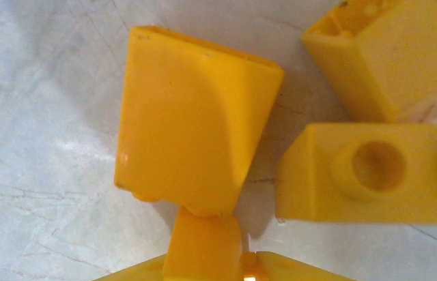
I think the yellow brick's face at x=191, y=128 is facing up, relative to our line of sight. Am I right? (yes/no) no
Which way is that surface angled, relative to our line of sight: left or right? left
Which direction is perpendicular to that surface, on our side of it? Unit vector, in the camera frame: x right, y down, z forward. x=-0.08, y=0.37, z=-0.92
